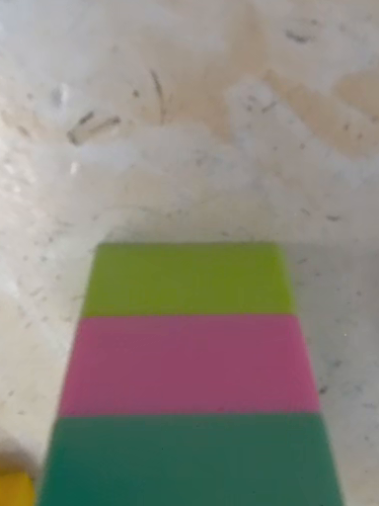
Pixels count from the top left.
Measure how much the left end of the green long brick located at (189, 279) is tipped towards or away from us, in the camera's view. Away by 1°
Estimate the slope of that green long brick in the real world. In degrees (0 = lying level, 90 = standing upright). 1°
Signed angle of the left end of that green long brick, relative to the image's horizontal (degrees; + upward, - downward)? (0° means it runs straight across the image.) 1
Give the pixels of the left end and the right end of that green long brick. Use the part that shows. (83, 277) and (294, 281)
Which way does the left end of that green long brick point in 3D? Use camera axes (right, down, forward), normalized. x=-1.00, y=-0.02, z=0.02
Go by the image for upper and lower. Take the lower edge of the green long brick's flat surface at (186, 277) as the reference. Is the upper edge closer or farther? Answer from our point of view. Farther
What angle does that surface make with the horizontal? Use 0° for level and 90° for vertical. 87°
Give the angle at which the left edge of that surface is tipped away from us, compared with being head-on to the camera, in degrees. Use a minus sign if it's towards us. -1
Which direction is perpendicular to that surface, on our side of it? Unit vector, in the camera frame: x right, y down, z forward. x=0.01, y=-0.84, z=-0.55
